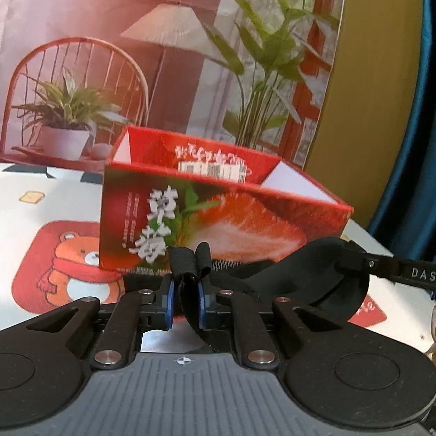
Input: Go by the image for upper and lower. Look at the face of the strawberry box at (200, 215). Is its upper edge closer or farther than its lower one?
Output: closer
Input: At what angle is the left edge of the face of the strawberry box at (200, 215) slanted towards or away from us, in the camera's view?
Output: towards by 10°
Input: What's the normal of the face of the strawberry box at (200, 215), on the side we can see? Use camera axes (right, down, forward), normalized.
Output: (0.22, 0.47, -0.85)
